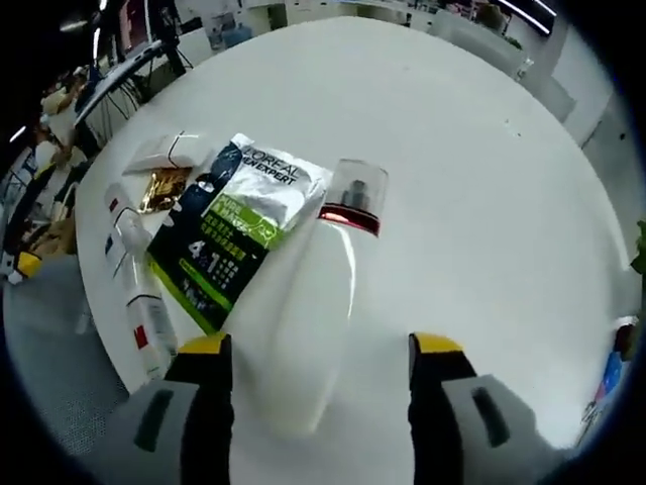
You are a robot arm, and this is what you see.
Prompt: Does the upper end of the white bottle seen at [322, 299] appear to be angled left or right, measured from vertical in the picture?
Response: Right.

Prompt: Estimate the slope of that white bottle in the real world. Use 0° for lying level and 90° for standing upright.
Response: 2 deg.

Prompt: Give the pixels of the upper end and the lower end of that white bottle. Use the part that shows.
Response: [361, 161] and [278, 433]

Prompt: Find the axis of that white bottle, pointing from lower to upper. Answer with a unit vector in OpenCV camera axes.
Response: (0.29, -0.91, 0.29)

